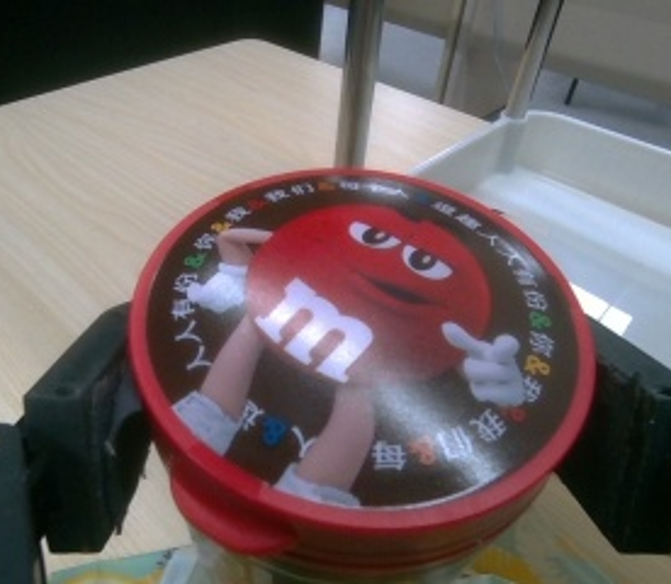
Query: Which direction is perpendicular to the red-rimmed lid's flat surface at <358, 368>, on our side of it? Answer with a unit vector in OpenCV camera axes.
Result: x=0.11, y=-0.65, z=-0.75
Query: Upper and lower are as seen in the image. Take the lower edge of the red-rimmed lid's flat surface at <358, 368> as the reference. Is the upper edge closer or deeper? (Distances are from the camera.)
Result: deeper
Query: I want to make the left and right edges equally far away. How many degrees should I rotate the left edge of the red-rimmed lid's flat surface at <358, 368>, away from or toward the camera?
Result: turn it 10° away from the camera
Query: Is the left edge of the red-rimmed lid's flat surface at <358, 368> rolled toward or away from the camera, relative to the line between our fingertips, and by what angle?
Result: 2° toward
